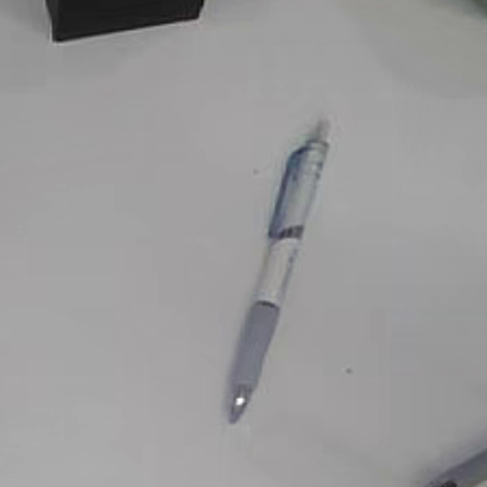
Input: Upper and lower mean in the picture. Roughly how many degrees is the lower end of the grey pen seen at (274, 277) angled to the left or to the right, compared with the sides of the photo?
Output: 16° to the left
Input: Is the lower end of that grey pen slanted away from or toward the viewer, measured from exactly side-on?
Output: Toward the viewer
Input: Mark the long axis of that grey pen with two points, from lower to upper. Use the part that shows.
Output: (233, 423) and (318, 120)
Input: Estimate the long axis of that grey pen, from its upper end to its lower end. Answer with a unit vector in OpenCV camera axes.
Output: x=-0.23, y=0.88, z=-0.42
